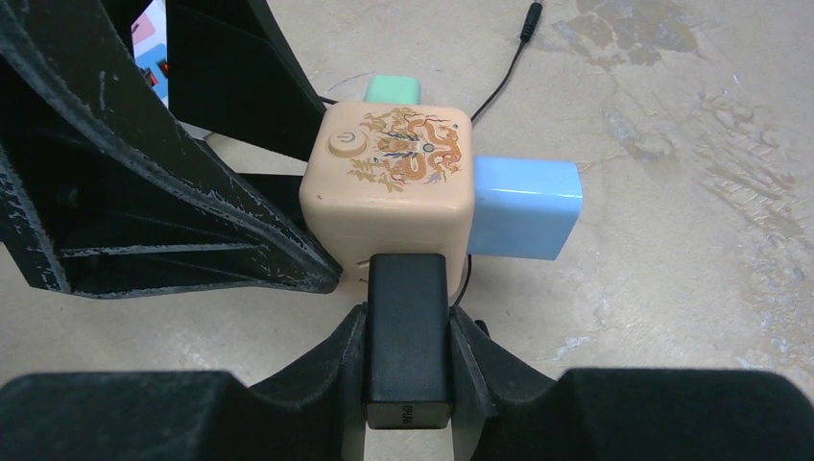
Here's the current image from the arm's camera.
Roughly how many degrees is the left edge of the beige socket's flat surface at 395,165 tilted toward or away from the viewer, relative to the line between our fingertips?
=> 1° toward the viewer.
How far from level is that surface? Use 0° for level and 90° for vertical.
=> 20°.
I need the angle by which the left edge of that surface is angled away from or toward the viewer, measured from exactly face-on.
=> 1° away from the viewer.
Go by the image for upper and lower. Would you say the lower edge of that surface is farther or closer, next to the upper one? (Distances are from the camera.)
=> Closer.
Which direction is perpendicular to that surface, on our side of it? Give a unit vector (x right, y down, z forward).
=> (0.01, -0.58, -0.81)
